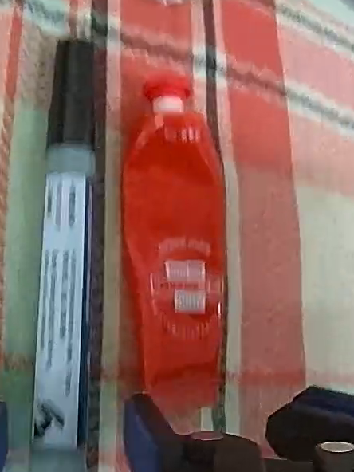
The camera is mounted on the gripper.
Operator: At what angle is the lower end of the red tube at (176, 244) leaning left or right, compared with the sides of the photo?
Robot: Right by 1°.
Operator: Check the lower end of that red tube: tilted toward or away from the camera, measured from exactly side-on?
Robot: Toward the camera.
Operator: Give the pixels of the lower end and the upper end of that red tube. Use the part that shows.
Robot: (176, 415) and (170, 72)
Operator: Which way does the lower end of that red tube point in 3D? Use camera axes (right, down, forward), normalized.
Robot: [0.02, 0.98, -0.18]
